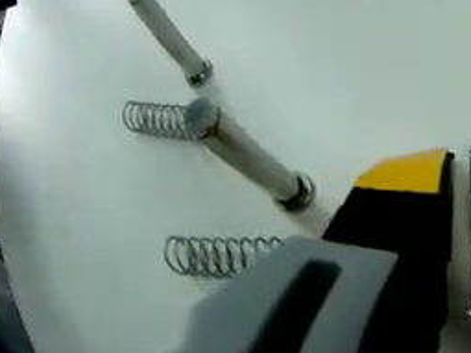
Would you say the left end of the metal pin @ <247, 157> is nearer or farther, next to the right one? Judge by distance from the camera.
nearer
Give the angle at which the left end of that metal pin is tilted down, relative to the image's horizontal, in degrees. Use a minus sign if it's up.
-39
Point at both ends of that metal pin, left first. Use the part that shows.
<190, 104> and <310, 203>
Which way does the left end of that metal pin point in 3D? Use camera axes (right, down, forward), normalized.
x=-0.55, y=-0.36, z=-0.76
